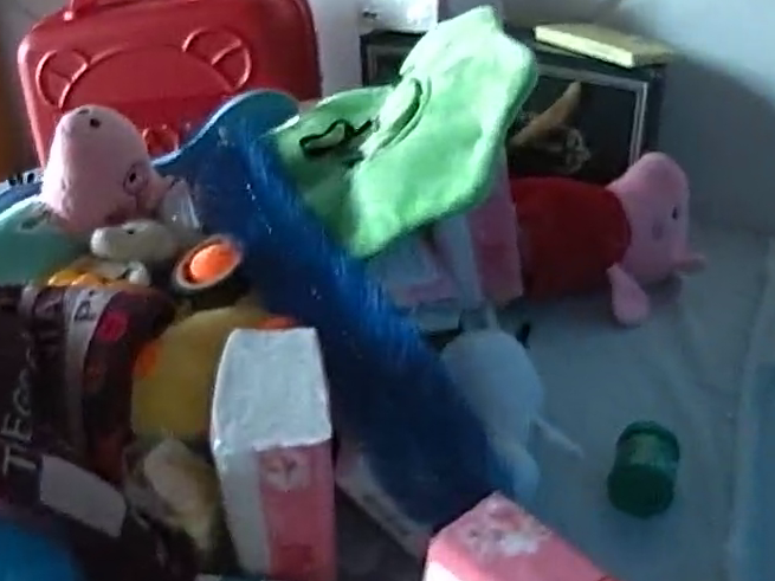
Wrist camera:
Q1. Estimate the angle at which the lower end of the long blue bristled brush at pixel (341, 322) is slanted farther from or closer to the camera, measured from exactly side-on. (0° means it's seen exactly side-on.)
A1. Closer to the camera by 32 deg

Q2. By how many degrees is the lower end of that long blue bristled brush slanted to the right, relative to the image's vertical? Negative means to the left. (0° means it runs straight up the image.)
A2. 36

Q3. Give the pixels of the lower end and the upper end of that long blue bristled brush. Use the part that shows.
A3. (480, 525) and (195, 125)

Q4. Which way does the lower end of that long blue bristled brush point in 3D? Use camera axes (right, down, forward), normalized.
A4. x=0.53, y=0.71, z=-0.47

